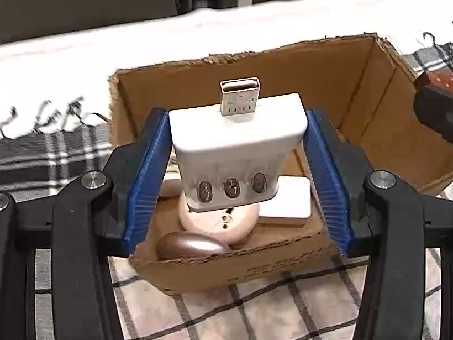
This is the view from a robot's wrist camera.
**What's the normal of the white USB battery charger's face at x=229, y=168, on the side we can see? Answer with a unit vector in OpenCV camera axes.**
[0.11, 0.83, -0.54]

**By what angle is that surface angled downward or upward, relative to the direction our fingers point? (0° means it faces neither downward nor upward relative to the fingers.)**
down by 18 deg

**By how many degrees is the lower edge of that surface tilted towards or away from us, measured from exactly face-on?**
away by 57 deg

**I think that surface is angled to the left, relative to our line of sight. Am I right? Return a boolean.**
false

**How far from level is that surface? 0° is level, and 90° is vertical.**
83 deg

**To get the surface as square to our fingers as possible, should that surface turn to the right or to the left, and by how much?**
turn it left by 7 deg

